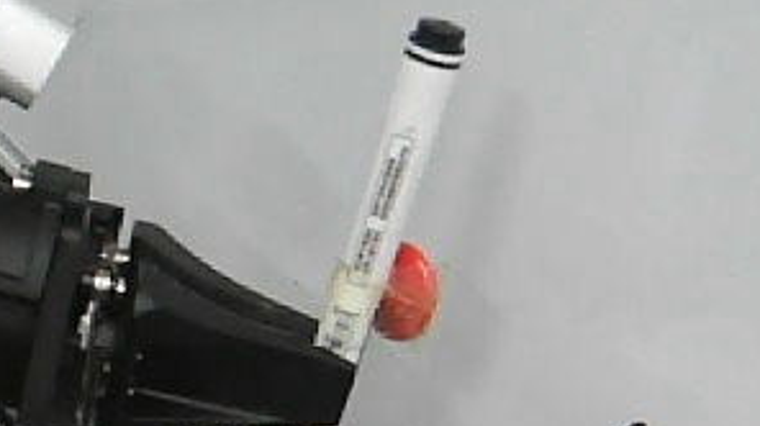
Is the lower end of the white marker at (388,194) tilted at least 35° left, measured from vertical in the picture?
No.
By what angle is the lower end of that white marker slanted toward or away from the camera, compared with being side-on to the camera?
22° away.
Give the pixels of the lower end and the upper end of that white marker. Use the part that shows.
(336,358) and (443,20)
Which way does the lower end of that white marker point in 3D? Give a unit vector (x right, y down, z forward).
[-0.27, 0.88, 0.38]
